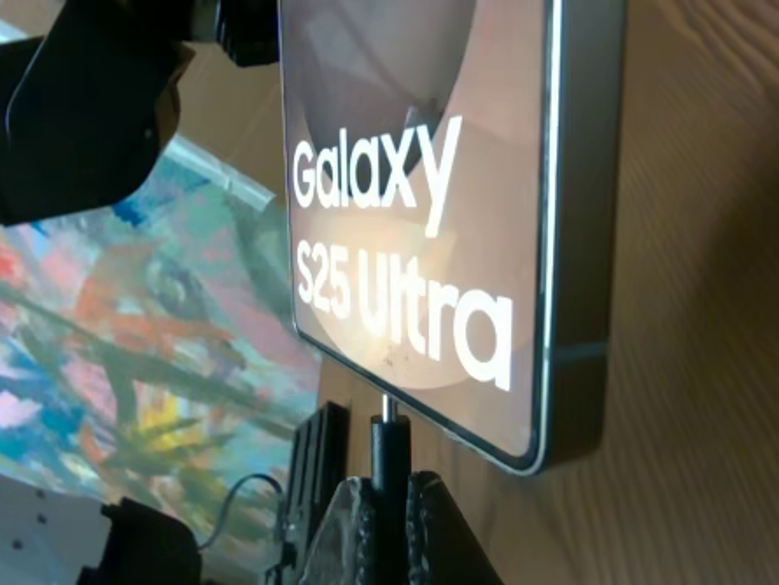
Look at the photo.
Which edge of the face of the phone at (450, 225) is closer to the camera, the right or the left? the right edge
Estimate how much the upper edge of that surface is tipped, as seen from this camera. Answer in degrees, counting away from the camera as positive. -2
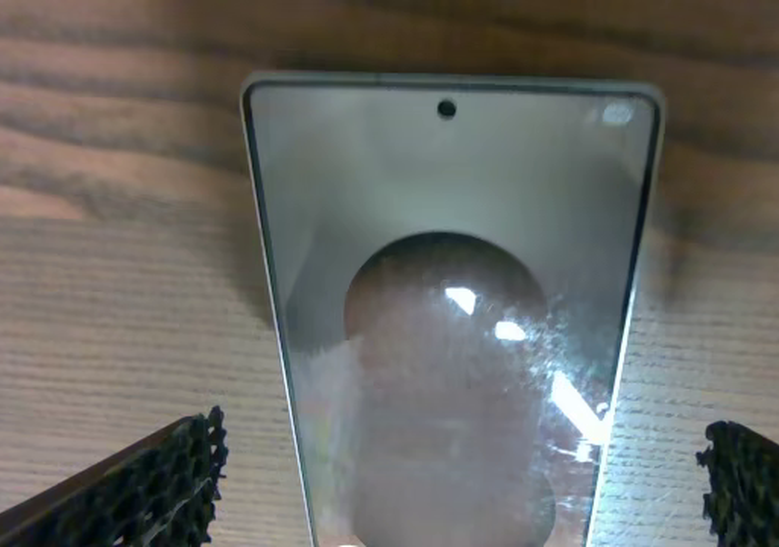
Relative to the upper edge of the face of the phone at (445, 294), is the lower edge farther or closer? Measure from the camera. farther
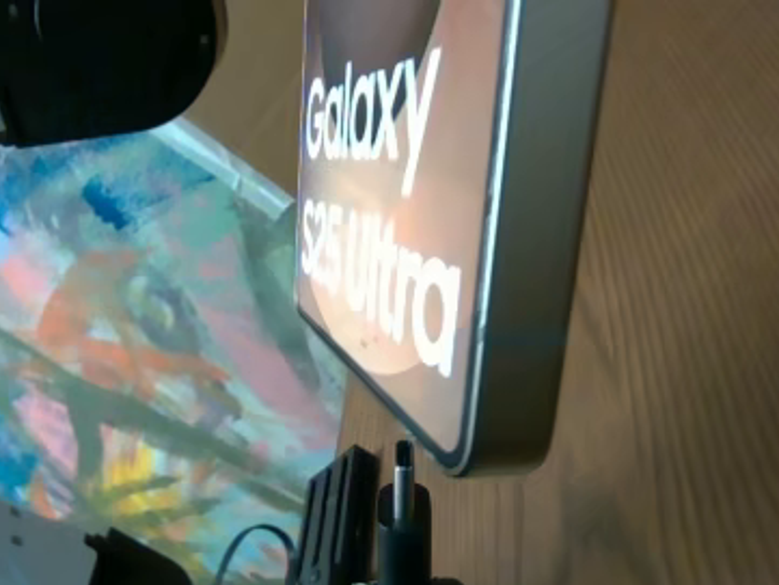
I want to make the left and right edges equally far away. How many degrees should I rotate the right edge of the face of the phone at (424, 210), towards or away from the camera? turn it away from the camera by 68 degrees
